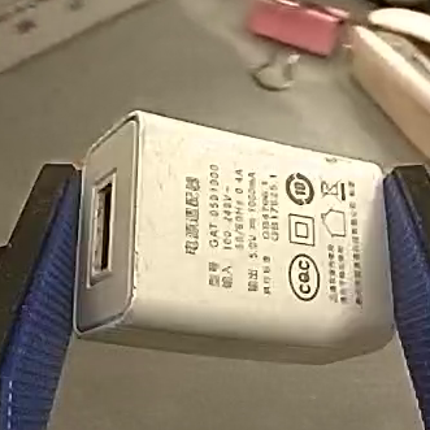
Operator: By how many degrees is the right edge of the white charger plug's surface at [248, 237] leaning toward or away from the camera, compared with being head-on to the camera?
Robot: Away by 27 deg
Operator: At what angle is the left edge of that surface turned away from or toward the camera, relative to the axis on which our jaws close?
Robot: Toward by 24 deg
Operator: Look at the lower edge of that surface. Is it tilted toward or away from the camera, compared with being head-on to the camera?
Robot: Toward
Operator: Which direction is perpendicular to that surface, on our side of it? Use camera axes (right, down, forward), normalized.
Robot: (0.40, -0.32, -0.86)
